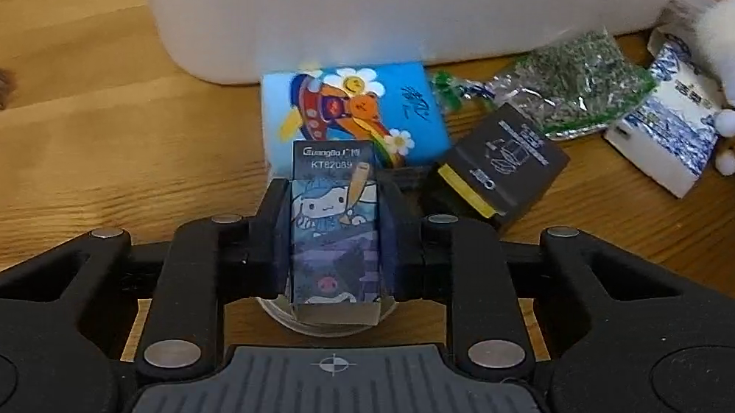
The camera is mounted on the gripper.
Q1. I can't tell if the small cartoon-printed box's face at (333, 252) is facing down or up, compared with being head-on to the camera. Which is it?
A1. up

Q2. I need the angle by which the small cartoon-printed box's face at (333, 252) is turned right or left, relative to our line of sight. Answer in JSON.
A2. {"direction": "none", "degrees": 0}

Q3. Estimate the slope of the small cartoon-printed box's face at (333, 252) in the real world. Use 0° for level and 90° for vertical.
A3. 12°

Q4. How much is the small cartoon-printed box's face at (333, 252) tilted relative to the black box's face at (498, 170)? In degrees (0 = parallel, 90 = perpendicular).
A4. 12°

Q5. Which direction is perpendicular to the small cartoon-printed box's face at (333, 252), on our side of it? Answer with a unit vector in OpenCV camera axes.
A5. x=0.06, y=-0.24, z=-0.97

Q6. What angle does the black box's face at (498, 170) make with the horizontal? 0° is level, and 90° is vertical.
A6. 1°

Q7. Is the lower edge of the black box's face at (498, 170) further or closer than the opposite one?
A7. closer

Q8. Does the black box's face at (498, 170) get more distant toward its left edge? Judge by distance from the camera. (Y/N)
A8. N

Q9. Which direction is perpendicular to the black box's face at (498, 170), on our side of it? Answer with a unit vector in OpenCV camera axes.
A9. x=0.11, y=-0.43, z=-0.89

